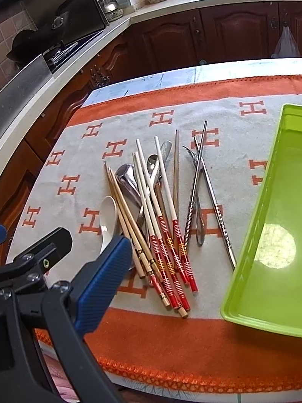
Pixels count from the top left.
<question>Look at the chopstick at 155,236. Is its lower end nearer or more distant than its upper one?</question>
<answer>Nearer</answer>
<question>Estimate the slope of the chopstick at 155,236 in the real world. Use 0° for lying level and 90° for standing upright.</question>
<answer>5°</answer>
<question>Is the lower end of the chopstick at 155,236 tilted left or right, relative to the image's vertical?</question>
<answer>Right</answer>
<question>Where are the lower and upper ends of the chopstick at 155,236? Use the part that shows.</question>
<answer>184,317 and 134,153</answer>
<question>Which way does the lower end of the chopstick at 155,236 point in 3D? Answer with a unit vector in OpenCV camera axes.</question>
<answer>x=0.22, y=0.80, z=-0.55</answer>
